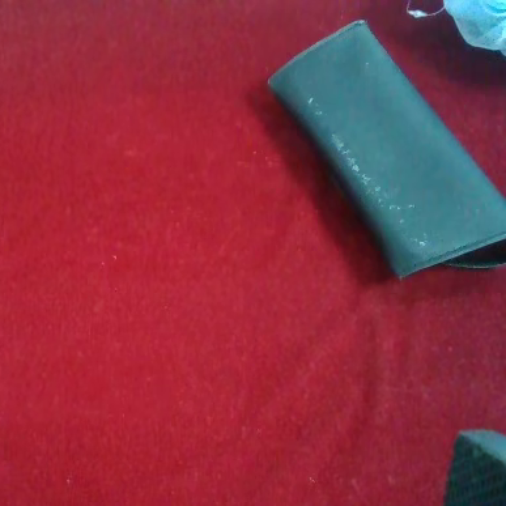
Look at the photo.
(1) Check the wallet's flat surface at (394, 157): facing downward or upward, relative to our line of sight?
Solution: upward
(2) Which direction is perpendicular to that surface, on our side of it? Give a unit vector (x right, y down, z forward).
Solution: (-0.06, -0.54, -0.84)
